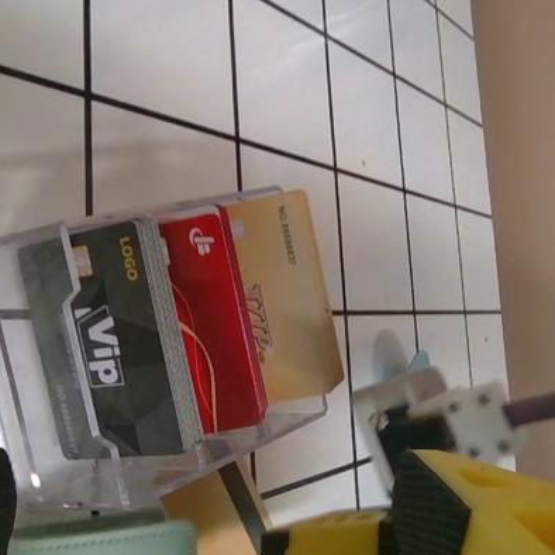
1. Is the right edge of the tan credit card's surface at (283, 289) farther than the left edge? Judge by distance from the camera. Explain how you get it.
Normal (right, down, forward): (0.22, 0.08, -0.97)
Result: yes
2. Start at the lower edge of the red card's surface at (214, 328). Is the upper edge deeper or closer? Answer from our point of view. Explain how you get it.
Normal (right, down, forward): (0.08, 0.08, -0.99)
Result: closer
